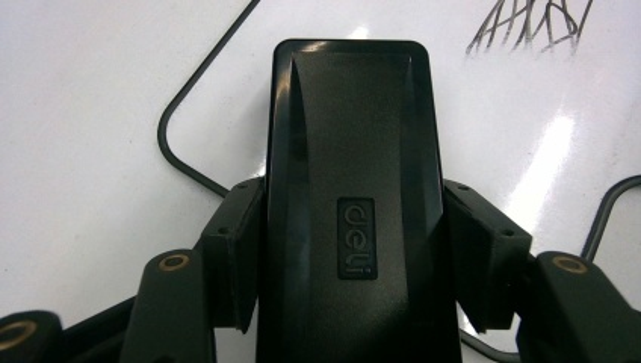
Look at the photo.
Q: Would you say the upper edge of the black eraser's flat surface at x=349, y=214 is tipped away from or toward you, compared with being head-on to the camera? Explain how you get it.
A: Normal (right, down, forward): [0.02, -0.32, -0.95]
Result: Away.
